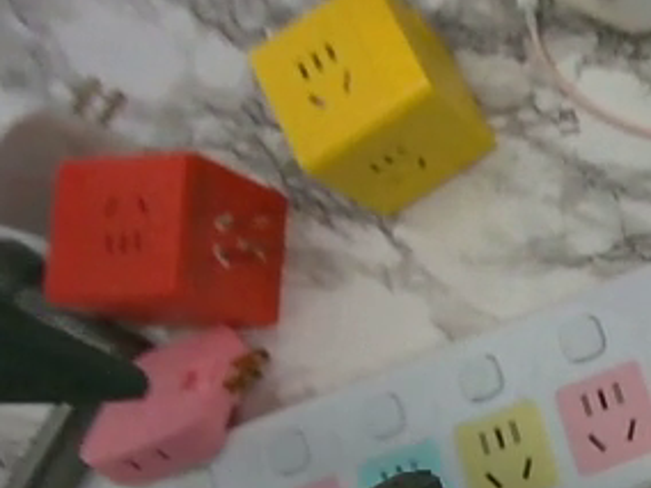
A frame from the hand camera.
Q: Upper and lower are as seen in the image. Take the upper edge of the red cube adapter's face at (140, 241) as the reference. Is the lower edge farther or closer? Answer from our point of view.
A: closer
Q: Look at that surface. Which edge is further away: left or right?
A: the left edge
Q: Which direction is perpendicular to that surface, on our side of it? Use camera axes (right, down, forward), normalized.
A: x=-0.55, y=-0.24, z=-0.80
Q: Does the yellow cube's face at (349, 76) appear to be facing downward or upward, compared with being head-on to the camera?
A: upward
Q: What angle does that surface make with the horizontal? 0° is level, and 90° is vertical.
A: 1 degree
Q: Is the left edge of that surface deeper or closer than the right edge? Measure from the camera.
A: deeper
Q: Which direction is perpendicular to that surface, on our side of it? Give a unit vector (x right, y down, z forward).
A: x=-0.56, y=-0.24, z=-0.79
